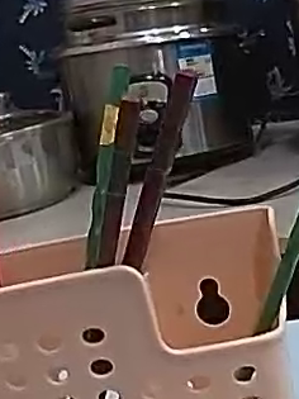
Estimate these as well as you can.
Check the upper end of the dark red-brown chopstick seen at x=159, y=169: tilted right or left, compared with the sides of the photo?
Right.
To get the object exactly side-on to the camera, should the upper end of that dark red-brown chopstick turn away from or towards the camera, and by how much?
Turn it away from the camera by 15 deg.
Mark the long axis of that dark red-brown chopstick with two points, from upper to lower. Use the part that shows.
x=188, y=72 and x=130, y=267
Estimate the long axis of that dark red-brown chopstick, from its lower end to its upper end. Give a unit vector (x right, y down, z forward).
x=0.25, y=-0.92, z=-0.29
